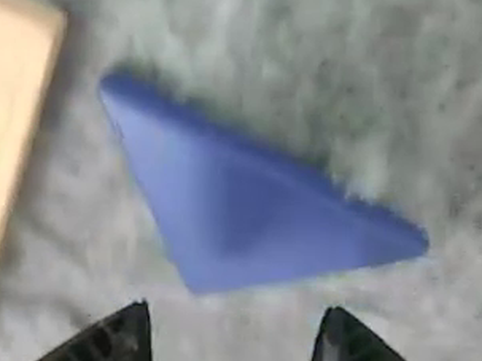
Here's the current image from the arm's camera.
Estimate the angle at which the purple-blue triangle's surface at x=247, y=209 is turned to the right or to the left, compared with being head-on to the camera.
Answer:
2 degrees to the left
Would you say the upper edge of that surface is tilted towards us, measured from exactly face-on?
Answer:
yes
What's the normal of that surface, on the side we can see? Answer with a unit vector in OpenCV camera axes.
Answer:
(-0.03, 0.55, -0.84)
